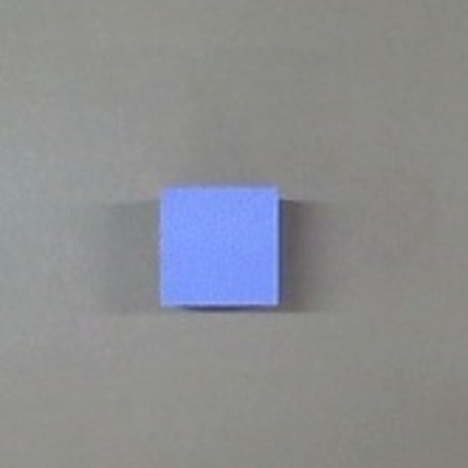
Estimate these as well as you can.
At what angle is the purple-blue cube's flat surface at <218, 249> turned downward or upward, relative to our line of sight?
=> 3 degrees upward.
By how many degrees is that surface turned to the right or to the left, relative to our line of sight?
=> 3 degrees to the left.
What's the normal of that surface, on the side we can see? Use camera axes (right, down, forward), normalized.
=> (-0.03, -0.07, -1.00)
